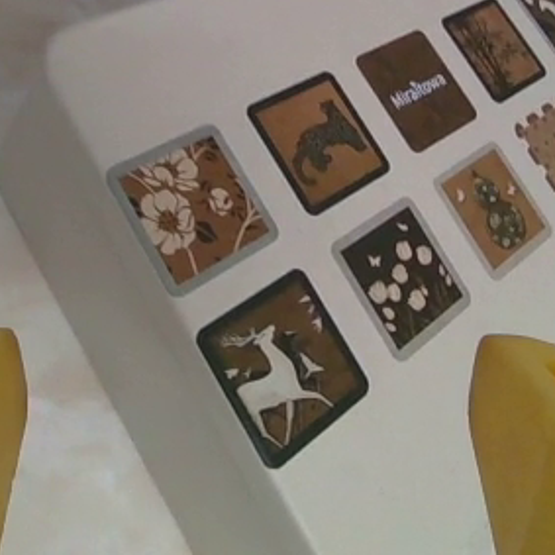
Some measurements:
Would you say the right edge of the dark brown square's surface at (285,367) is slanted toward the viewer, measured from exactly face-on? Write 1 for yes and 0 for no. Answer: 0
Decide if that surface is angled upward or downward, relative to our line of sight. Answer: up
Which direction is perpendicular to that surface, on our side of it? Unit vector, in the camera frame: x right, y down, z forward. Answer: (0.47, -0.25, -0.85)
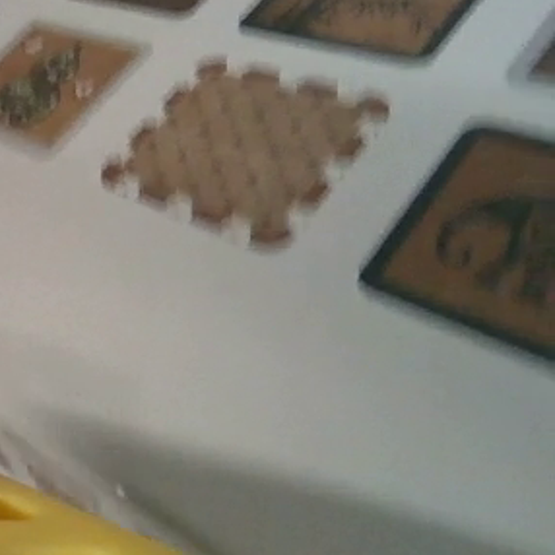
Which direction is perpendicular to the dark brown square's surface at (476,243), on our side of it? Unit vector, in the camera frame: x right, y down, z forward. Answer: (-0.05, -0.59, -0.80)
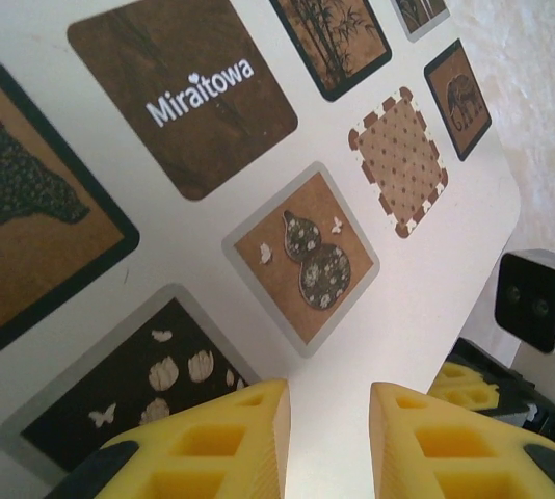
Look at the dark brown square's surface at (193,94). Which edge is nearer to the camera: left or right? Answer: left
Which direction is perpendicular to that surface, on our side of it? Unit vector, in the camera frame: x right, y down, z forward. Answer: (0.56, -0.07, -0.83)
